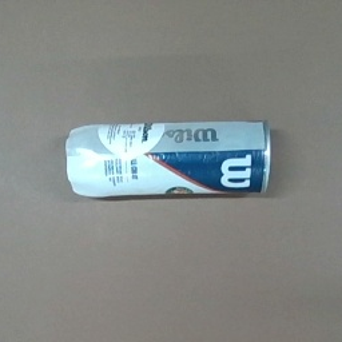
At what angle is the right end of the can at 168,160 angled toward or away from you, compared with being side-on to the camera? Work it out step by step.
Ends: right 270,161; left 66,159
Axis, left to right (right, down, forward): [1.00, 0.01, -0.07]
Result: Toward by 4 degrees
